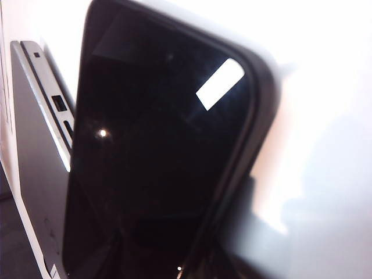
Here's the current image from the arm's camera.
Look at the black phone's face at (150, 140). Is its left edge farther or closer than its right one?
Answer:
Farther
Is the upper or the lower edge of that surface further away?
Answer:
Lower
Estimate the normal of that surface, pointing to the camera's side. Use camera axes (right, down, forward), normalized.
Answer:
[-0.69, 0.17, -0.70]
